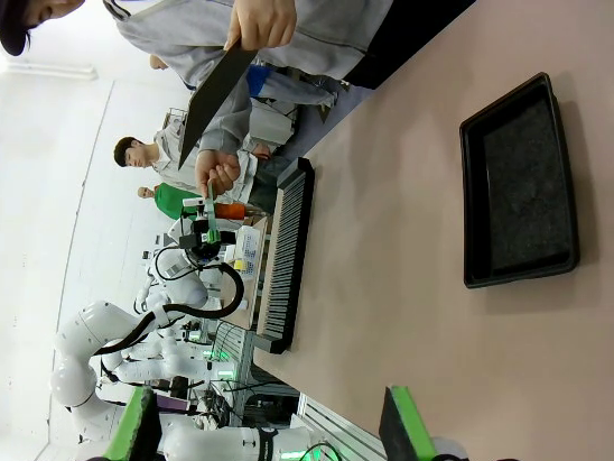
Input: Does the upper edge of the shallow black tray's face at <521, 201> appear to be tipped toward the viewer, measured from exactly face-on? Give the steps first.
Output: Normal (right, down, forward): (-0.93, -0.21, -0.30)
Result: No
